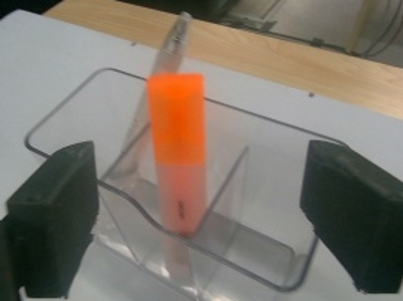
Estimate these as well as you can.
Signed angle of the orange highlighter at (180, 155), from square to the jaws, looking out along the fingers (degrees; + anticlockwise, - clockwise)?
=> 5
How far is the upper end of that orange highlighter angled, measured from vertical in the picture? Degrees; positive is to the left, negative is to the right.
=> 5
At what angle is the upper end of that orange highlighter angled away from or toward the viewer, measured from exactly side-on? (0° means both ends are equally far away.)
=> 31 degrees toward.
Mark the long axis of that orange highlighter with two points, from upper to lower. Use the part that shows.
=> (173, 73) and (187, 236)
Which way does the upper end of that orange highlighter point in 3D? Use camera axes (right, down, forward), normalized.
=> (-0.05, -0.88, -0.47)
